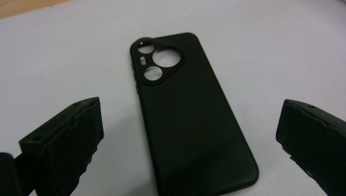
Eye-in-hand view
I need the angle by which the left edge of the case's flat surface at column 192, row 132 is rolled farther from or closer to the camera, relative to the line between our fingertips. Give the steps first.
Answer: Normal (right, down, forward): (0.02, -0.48, -0.88)
Line between the fingertips: (1.00, 0.01, 0.00)
Result: 1° closer.
